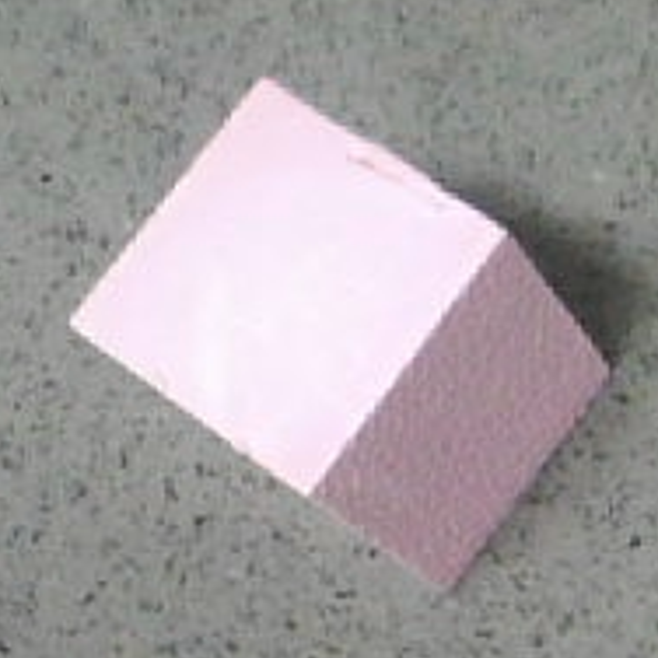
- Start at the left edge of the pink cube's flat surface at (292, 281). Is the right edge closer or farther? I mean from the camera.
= closer
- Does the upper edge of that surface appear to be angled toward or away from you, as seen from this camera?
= away from me
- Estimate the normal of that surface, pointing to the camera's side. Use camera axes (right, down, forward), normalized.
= (-0.43, -0.42, -0.80)
